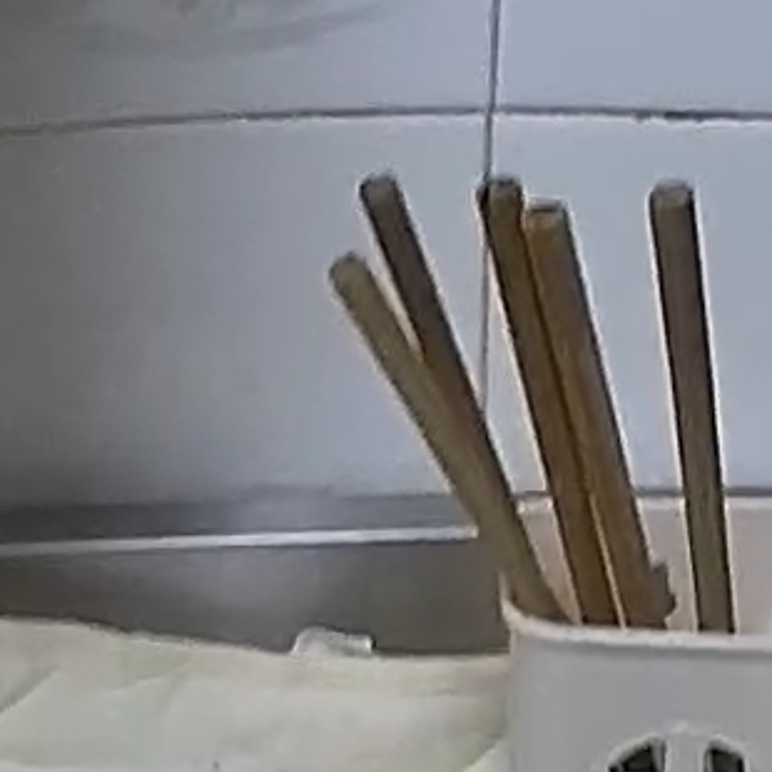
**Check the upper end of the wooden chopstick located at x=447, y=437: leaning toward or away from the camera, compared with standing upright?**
toward the camera

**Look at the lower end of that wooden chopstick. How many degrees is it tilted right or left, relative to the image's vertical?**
30 degrees right

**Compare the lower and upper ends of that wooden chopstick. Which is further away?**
the lower end

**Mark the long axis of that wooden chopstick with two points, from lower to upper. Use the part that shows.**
x=554, y=620 and x=342, y=253

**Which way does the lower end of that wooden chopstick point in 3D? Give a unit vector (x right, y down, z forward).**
x=0.44, y=0.74, z=0.51

